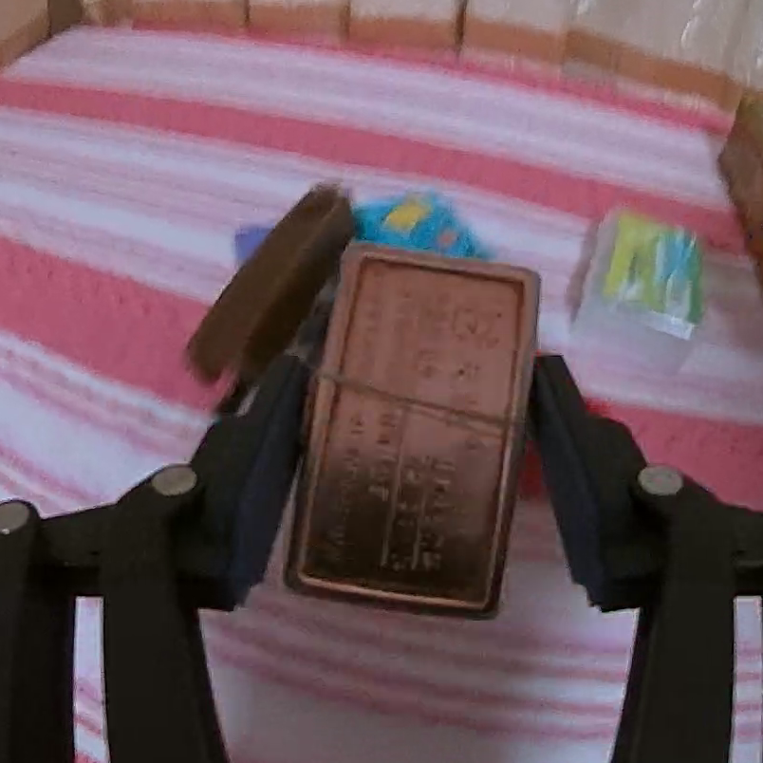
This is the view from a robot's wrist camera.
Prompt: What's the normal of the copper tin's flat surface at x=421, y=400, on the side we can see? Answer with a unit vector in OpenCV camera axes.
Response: x=-0.02, y=-0.27, z=-0.96

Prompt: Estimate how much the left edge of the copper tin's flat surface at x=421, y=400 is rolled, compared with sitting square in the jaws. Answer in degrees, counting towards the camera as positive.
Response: 2

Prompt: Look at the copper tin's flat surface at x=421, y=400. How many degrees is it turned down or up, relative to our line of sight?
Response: up by 14°

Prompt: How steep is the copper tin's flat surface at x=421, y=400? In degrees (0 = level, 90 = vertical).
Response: 23°

